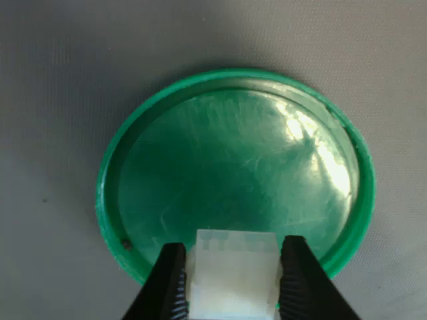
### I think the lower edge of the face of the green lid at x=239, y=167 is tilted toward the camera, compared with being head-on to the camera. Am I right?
No.

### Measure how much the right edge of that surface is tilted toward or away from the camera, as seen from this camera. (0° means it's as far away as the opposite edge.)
3° away.

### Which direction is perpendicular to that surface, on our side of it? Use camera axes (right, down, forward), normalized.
[-0.01, 0.38, -0.92]

